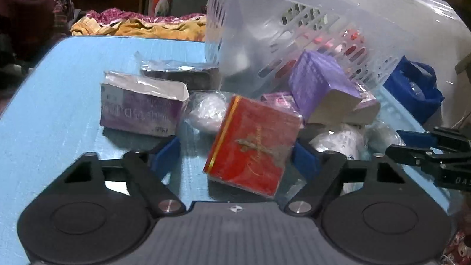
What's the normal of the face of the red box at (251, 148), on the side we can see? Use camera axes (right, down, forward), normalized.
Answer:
(-0.10, -0.06, -0.99)
